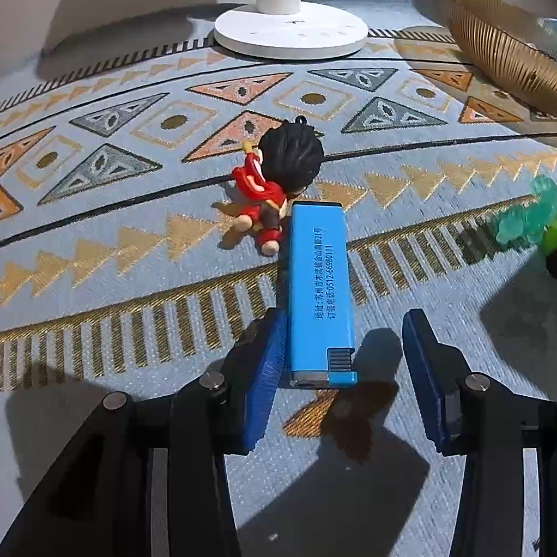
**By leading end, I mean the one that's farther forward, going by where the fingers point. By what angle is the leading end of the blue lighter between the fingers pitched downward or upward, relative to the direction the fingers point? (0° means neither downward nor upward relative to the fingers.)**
37° up

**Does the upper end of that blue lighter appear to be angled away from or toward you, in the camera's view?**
away

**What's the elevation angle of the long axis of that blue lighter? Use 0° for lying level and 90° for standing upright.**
1°

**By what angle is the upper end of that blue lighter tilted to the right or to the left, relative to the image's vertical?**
1° right

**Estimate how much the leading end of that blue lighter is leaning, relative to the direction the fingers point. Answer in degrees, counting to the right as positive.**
-1

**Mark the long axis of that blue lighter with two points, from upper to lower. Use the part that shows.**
column 320, row 200 and column 316, row 388

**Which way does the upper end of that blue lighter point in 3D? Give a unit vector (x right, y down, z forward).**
[0.09, -0.87, 0.49]

